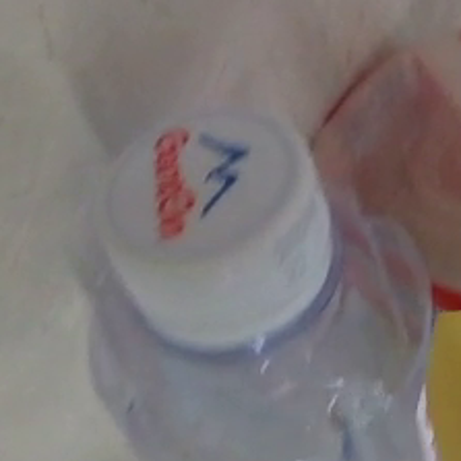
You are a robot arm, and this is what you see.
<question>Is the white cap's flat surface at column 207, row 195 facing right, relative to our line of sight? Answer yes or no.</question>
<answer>No.</answer>
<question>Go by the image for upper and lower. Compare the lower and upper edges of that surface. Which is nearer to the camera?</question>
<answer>Lower.</answer>
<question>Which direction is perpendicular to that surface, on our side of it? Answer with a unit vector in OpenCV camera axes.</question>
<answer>x=-0.28, y=-0.58, z=-0.77</answer>
